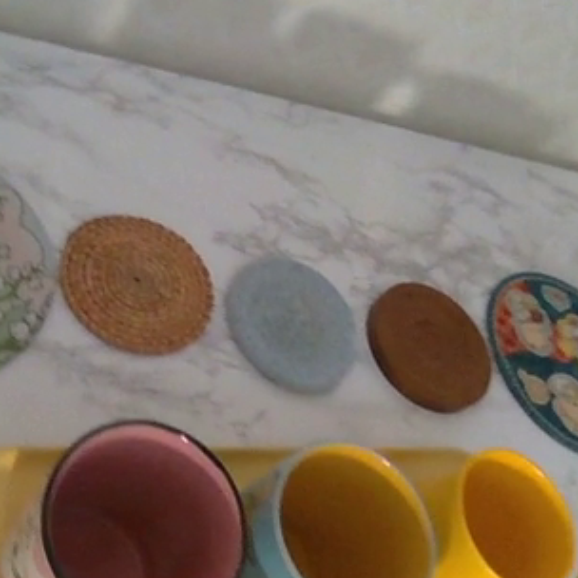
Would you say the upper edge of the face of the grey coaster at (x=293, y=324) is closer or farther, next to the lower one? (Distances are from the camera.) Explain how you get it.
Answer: Normal (right, down, forward): [0.48, -0.53, -0.70]
Result: Farther.
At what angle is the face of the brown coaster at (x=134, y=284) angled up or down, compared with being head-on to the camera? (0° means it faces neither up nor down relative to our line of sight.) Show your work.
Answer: Normal (right, down, forward): [0.48, -0.52, -0.70]
Result: Up by 34°.
